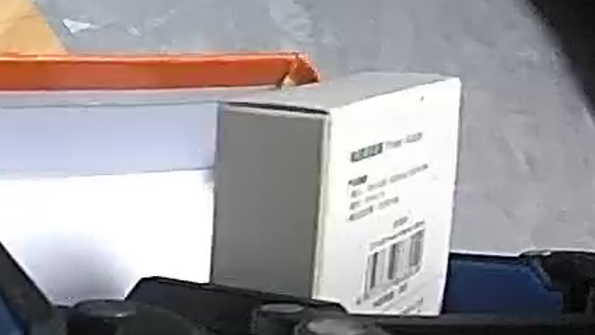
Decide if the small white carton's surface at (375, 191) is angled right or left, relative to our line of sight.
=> Right.
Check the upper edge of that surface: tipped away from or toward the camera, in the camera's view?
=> Toward.
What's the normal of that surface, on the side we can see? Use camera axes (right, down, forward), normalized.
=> x=0.82, y=0.15, z=-0.55
